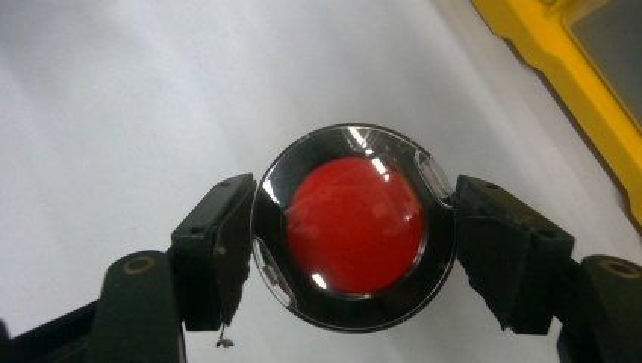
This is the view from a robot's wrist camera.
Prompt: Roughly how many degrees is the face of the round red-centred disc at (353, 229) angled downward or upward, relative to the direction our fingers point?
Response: 21 deg up

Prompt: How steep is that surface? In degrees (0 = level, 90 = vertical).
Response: 4 deg

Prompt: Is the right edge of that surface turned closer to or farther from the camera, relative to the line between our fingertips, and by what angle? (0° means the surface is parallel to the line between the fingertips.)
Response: 1 deg closer

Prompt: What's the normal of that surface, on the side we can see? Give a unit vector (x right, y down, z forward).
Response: x=-0.01, y=-0.06, z=-1.00

